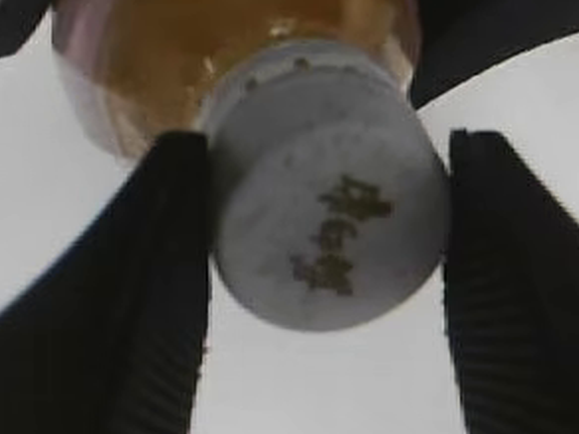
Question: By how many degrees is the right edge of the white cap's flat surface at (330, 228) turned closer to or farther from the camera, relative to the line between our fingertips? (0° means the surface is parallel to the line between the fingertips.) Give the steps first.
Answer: Normal (right, down, forward): [0.13, 0.51, -0.85]
Line between the fingertips: [1.00, -0.01, -0.03]
Result: farther from the camera by 9°

